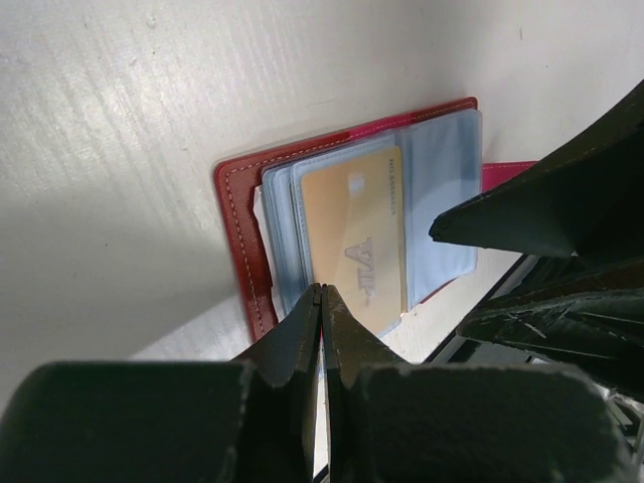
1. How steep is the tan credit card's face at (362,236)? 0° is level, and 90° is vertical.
1°.
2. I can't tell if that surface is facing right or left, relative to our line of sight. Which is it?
Right.
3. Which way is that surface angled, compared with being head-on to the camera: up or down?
Down.
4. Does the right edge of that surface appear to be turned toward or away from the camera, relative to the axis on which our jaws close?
Away from the camera.
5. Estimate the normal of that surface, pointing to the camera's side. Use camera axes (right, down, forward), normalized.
(0.65, 0.22, -0.73)
